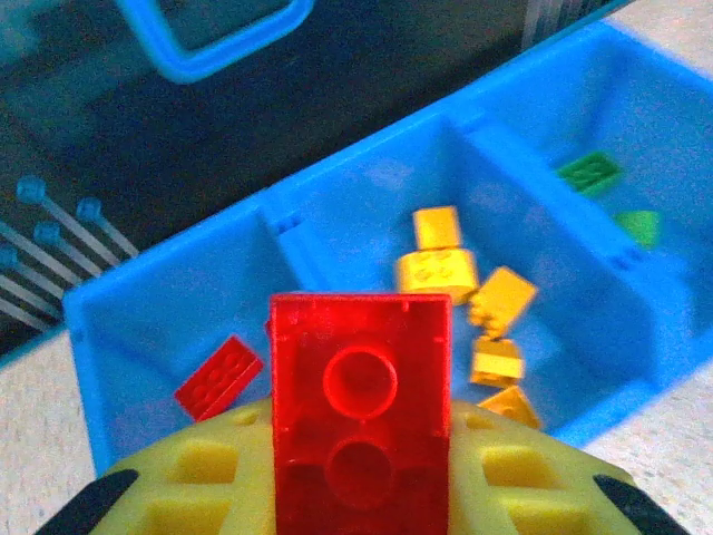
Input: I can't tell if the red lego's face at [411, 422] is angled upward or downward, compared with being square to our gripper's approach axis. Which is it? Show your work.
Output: Normal (right, down, forward): x=-0.07, y=-0.14, z=-0.99
Fingers: x=0.02, y=-0.46, z=0.89
Result: Upward.
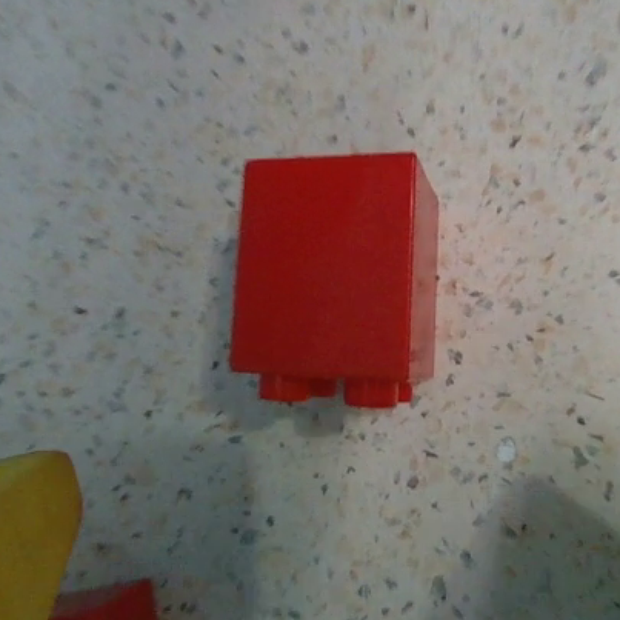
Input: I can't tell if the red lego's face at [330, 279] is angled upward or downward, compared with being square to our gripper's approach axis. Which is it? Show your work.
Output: Normal (right, down, forward): x=-0.31, y=-0.07, z=-0.95
Fingers: x=0.07, y=-0.51, z=0.85
Result: Upward.
